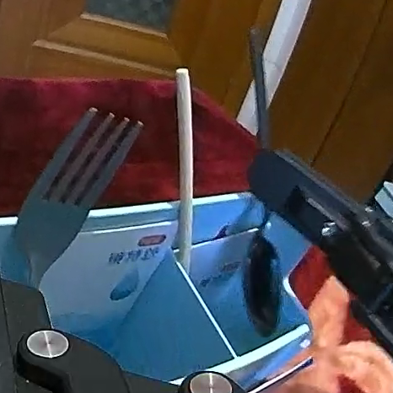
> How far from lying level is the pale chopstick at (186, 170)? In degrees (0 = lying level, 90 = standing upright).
68°
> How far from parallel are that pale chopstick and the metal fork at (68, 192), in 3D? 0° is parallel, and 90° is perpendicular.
36°
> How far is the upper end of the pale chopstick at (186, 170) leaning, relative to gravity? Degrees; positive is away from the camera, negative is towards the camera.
-2
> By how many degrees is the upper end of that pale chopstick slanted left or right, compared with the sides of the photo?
0°
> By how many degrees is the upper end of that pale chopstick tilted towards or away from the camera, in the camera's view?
towards by 31°
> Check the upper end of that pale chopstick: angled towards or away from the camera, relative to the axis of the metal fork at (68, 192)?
towards
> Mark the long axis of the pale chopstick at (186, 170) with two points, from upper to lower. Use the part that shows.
(183, 68) and (183, 272)
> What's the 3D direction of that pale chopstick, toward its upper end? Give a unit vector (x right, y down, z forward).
x=0.01, y=-0.84, z=-0.54
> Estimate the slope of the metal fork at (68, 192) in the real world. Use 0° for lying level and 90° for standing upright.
69°
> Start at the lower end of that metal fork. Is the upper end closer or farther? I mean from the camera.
closer
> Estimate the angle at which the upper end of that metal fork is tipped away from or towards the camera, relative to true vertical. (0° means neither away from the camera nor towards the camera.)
away by 18°
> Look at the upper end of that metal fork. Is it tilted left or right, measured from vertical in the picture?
right
